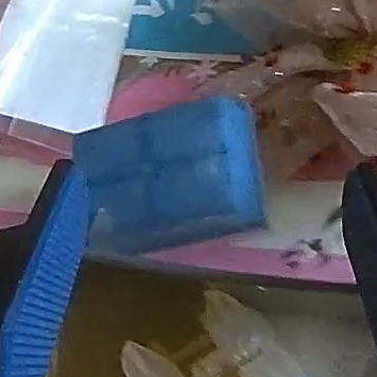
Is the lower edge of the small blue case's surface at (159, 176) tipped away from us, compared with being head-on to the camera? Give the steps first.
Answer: Normal (right, down, forward): (-0.33, -0.26, -0.91)
Result: no
